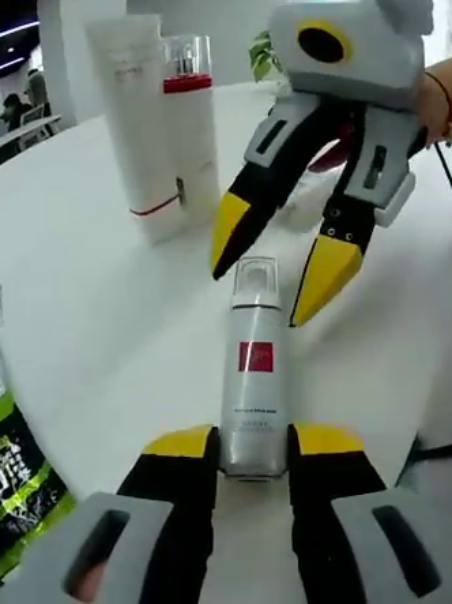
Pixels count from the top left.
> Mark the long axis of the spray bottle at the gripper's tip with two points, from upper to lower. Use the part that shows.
(261,257) and (249,477)
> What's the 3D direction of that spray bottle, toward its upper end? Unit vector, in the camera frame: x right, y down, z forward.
(0.11, -0.81, 0.58)
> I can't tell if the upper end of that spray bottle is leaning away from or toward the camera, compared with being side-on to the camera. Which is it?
away
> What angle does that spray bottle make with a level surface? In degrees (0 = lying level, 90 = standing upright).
5°
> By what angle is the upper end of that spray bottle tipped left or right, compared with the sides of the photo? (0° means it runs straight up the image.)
3° right
